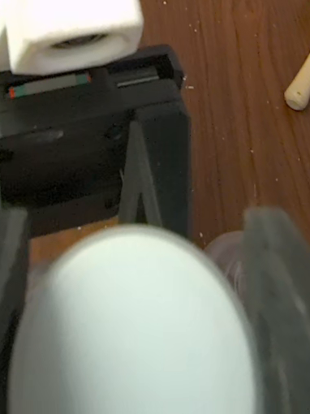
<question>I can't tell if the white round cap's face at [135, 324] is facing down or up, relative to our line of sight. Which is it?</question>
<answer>Up</answer>
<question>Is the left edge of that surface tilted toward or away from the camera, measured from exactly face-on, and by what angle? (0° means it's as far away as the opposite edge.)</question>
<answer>Toward by 1°</answer>
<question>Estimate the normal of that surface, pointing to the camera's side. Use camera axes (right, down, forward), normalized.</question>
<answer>[0.05, -0.33, -0.94]</answer>
